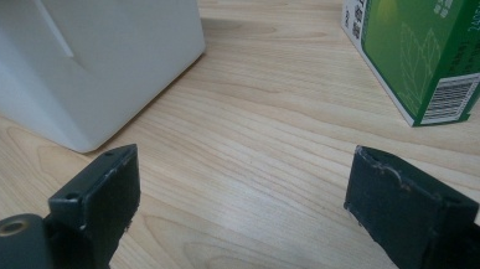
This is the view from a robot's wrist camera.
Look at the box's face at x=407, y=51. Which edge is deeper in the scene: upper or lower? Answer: the lower edge
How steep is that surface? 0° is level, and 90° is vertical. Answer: 88°
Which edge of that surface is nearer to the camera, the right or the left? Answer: the right edge
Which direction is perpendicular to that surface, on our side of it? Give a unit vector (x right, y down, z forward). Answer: [-0.99, 0.15, 0.08]
